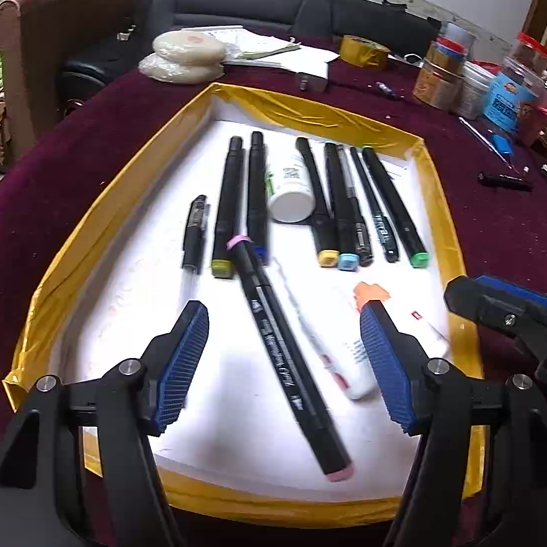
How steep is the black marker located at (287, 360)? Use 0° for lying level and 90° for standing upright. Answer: 4°.
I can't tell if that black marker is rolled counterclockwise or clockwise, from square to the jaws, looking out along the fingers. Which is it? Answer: Counterclockwise.
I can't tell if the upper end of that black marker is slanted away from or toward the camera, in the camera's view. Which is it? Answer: Away from the camera.
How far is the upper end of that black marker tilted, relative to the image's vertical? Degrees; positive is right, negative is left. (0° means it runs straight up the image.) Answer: -23
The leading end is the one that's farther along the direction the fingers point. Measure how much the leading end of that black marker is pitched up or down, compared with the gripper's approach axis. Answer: Up by 41°.
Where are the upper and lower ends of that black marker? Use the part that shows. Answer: (238, 235) and (342, 480)
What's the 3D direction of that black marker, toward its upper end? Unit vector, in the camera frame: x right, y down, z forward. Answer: [-0.36, -0.85, 0.40]
